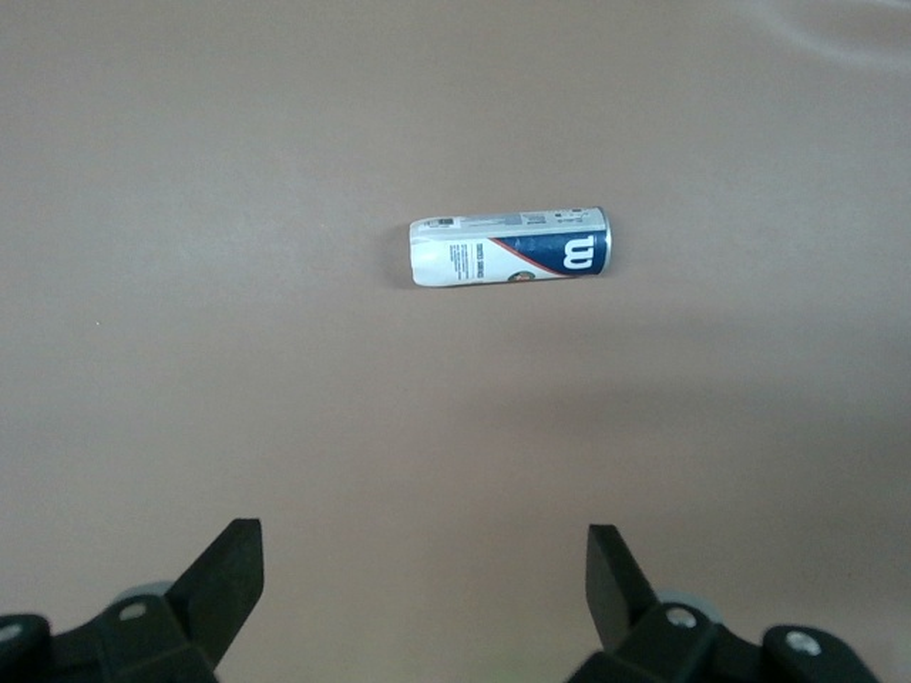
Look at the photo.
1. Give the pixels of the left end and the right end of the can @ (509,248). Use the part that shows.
(410,254) and (611,242)
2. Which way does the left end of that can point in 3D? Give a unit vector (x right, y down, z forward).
[-1.00, 0.06, -0.01]
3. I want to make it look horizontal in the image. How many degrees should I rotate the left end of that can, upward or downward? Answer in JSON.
{"turn": "up", "degrees": 3}
